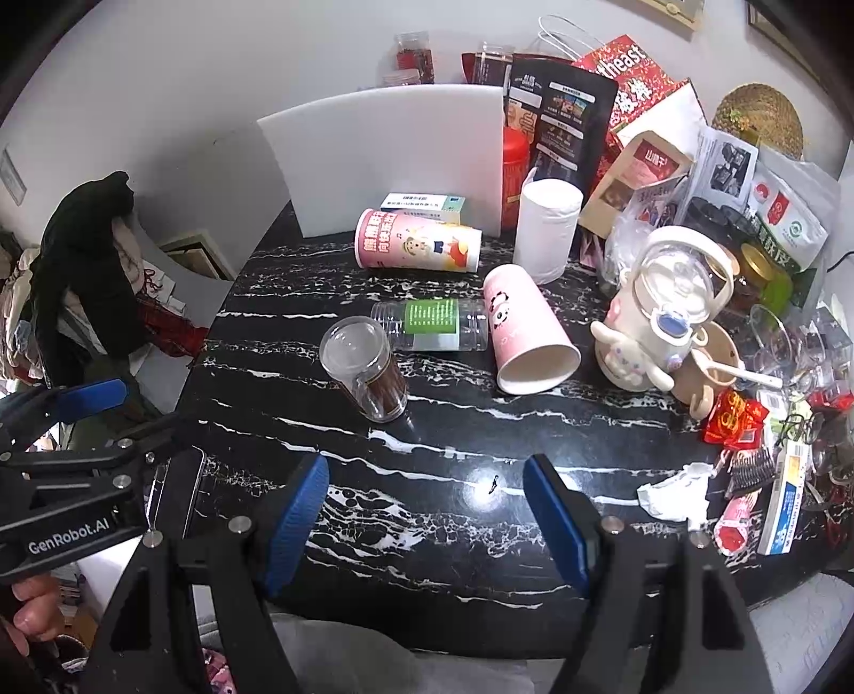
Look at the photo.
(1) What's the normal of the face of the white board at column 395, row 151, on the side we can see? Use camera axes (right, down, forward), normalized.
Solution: [-0.22, 0.87, -0.44]
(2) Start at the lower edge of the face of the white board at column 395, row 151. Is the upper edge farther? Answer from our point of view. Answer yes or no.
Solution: no
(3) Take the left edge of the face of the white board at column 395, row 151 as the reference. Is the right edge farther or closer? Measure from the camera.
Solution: closer
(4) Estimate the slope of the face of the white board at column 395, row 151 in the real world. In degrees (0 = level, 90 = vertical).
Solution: 86°
